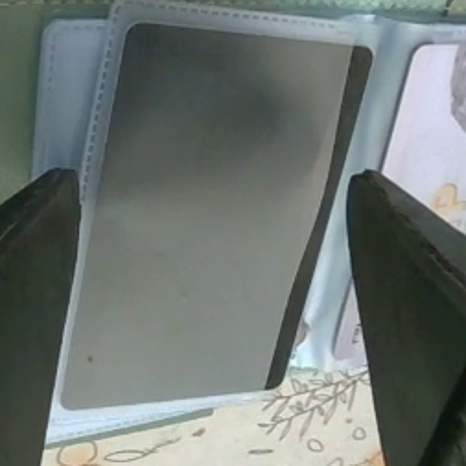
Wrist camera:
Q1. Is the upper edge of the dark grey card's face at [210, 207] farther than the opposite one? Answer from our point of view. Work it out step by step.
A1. Normal (right, down, forward): (0.42, 0.49, -0.76)
Result: no

